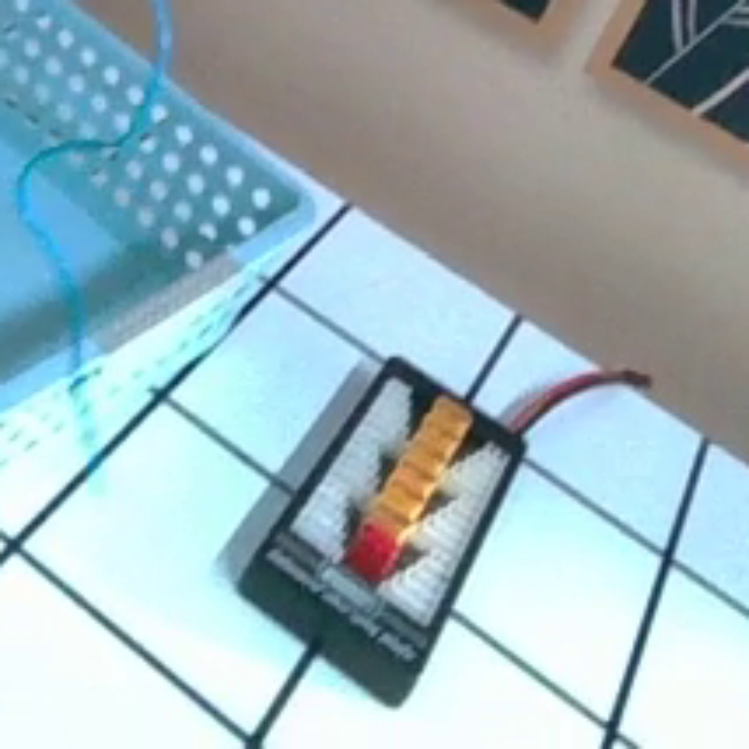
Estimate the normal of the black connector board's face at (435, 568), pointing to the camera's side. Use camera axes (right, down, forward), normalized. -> (0.40, -0.69, -0.60)
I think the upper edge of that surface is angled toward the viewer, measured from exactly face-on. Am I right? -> no
